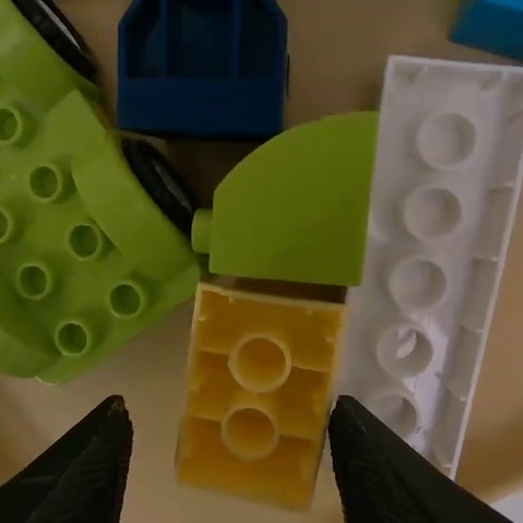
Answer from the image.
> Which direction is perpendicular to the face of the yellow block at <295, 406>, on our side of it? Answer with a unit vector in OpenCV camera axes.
[-0.02, 0.01, -1.00]
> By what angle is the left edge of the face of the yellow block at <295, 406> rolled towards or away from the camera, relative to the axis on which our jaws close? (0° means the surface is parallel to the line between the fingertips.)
6 degrees away
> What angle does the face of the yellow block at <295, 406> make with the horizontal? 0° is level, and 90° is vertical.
6 degrees
